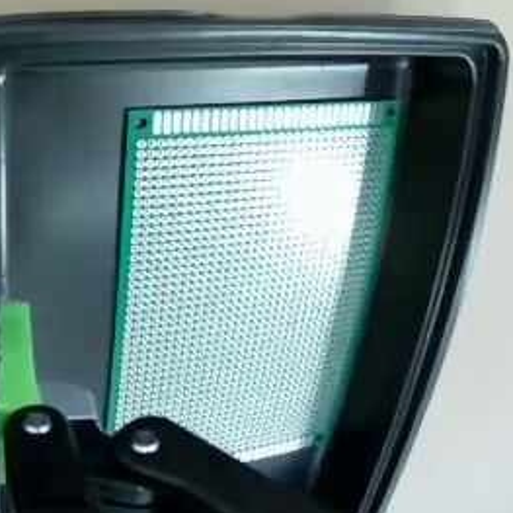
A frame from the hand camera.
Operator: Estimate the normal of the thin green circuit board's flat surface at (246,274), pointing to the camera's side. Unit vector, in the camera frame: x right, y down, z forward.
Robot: [0.43, 0.47, -0.77]
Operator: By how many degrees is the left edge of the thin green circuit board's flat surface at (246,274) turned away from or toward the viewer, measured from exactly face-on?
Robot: Toward the viewer by 28 deg.
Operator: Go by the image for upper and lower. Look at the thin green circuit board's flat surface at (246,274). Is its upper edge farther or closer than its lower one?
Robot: Closer.
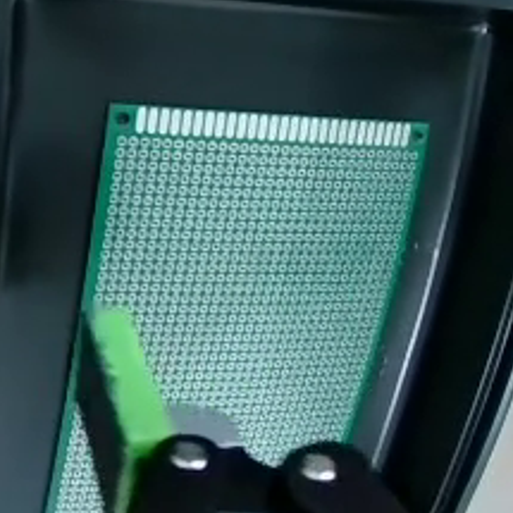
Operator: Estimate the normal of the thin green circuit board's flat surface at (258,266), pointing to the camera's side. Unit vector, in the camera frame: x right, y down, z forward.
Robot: [0.40, 0.39, -0.83]
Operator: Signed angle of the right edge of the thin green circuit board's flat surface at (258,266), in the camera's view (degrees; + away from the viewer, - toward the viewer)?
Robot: 26
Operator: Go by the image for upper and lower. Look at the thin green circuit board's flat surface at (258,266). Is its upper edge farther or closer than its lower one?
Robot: Closer.
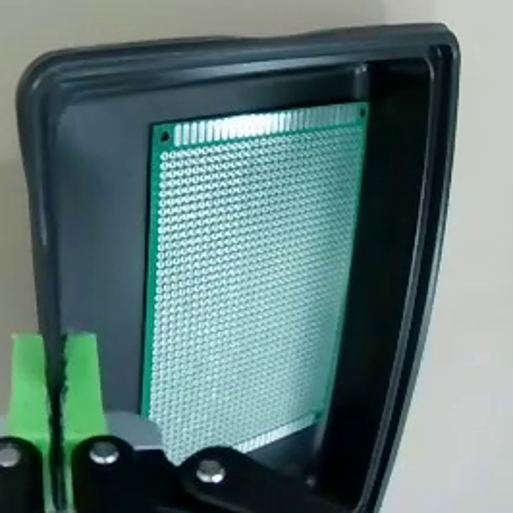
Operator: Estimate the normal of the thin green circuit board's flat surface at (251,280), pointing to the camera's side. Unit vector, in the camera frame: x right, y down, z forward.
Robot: [0.55, 0.39, -0.74]
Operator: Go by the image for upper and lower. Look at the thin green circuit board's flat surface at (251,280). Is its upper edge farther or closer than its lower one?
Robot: Closer.
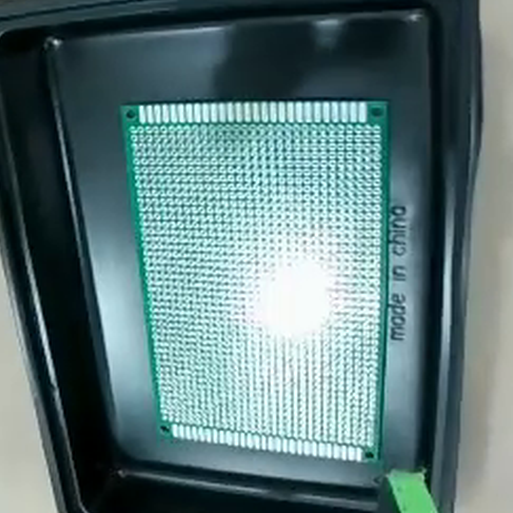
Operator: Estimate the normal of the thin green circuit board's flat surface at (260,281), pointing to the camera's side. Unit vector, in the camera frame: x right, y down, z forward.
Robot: [-0.24, 0.38, -0.89]
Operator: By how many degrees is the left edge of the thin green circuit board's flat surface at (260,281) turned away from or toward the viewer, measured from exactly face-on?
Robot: Away from the viewer by 15 deg.
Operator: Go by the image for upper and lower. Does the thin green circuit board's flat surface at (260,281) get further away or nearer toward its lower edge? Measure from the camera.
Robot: Further away.
